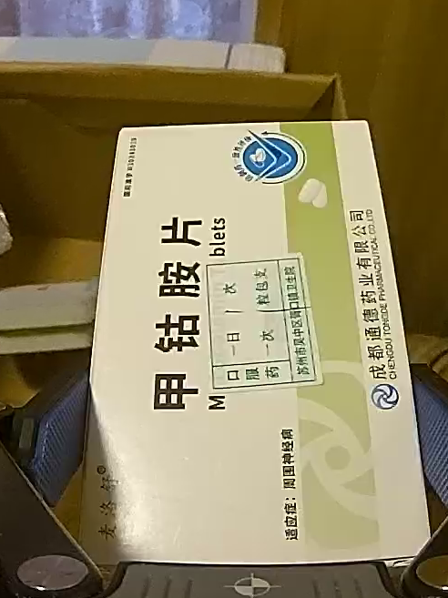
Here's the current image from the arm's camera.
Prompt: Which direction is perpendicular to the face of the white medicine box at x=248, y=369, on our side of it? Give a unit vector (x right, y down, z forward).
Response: x=-0.06, y=-0.51, z=-0.86

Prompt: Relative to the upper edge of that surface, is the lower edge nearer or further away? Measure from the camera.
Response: nearer

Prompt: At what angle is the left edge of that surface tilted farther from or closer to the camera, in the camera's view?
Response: 2° farther from the camera

